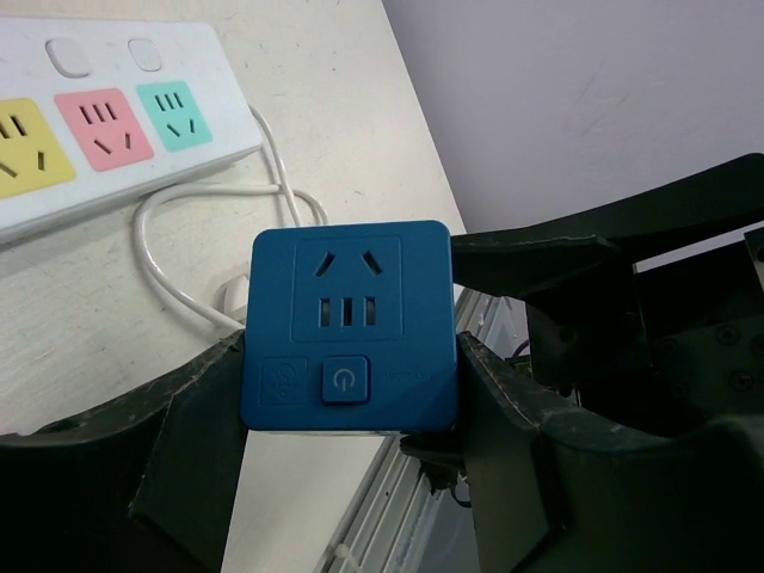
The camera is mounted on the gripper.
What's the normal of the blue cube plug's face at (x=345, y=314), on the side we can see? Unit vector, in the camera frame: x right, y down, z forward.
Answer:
x=-0.06, y=-0.32, z=-0.95
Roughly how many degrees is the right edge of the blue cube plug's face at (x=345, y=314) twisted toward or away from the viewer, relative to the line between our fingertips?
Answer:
Toward the viewer by 4°.
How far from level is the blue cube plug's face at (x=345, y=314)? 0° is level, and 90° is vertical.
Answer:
61°.
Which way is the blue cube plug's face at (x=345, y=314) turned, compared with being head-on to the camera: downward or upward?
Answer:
Upward.
